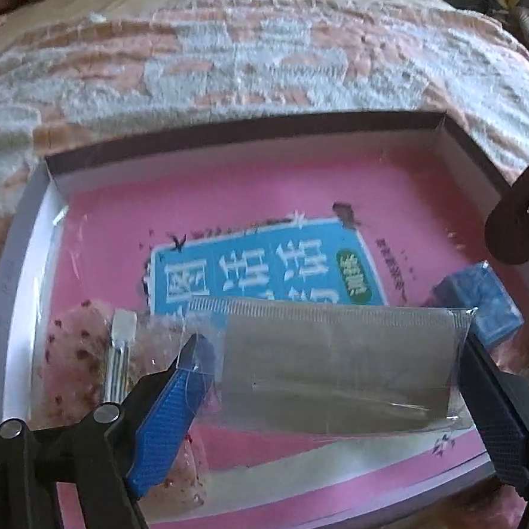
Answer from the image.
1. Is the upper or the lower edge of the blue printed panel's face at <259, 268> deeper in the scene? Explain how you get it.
Normal (right, down, forward): [-0.05, -0.59, -0.81]
Result: Upper.
